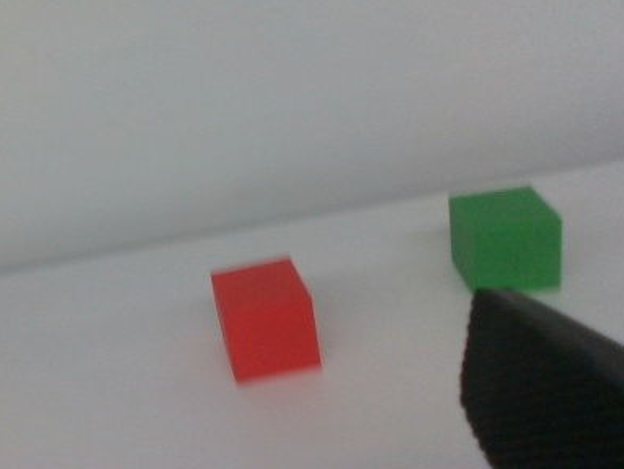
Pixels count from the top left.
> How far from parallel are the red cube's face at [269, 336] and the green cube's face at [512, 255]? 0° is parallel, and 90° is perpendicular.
16 deg
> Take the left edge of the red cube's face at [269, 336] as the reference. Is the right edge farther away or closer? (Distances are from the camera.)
farther away
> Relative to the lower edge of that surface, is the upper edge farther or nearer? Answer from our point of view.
nearer
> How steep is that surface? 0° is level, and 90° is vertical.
90 deg
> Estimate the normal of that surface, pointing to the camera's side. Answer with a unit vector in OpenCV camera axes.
x=0.24, y=0.44, z=-0.87
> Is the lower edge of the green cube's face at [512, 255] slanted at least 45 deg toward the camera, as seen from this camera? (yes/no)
no
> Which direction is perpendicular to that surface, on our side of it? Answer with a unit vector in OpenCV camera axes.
x=-0.04, y=0.45, z=-0.89
